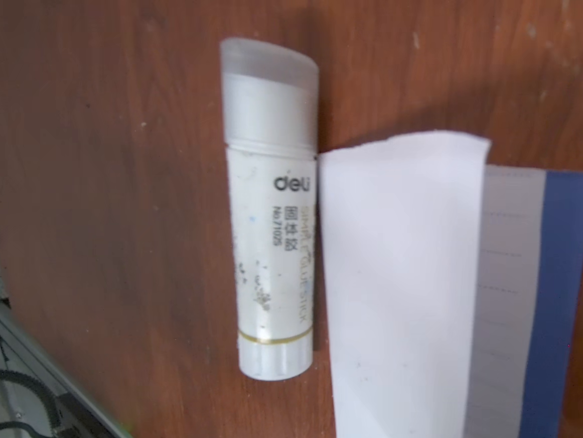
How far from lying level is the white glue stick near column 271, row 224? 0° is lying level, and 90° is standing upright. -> 0 deg
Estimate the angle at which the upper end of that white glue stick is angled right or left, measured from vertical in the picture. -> 2 deg left
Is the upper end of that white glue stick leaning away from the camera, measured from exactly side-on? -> no
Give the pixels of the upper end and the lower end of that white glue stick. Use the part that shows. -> column 265, row 42 and column 276, row 380
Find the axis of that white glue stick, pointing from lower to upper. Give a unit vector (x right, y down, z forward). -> [0.02, -0.98, -0.19]
